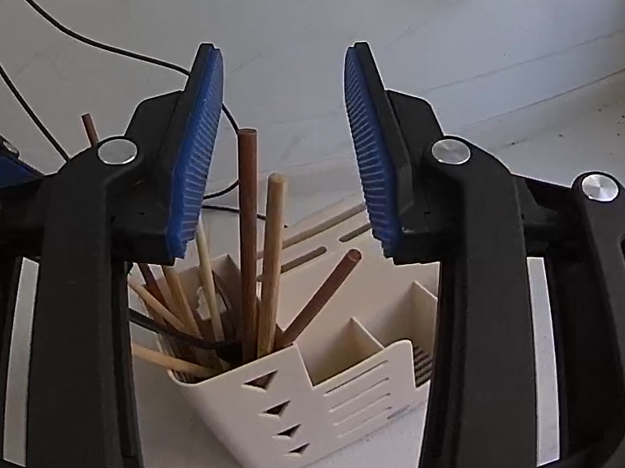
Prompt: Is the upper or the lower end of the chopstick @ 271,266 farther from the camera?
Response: Lower

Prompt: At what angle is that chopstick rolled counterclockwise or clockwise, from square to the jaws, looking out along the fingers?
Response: 4 deg clockwise

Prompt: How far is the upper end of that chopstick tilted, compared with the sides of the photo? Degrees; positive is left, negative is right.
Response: -4

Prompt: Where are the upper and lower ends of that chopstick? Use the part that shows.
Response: 278,174 and 264,357

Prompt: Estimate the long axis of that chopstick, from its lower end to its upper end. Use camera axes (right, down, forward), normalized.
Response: [0.08, -0.82, -0.57]

